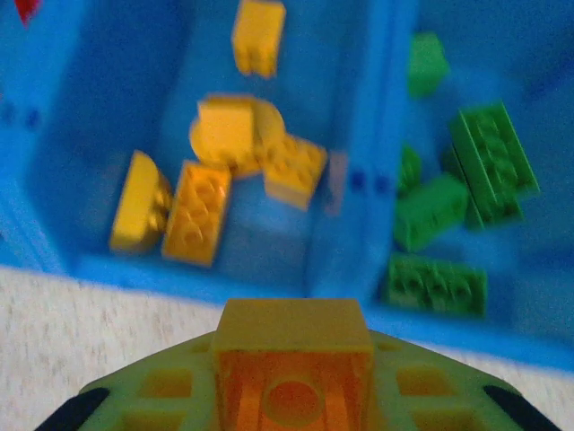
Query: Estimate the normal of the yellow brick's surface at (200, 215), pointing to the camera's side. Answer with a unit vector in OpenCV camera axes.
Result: (0.14, -0.23, -0.96)
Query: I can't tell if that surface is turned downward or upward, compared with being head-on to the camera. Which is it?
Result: Upward.
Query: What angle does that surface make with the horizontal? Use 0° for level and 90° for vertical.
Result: 7°.
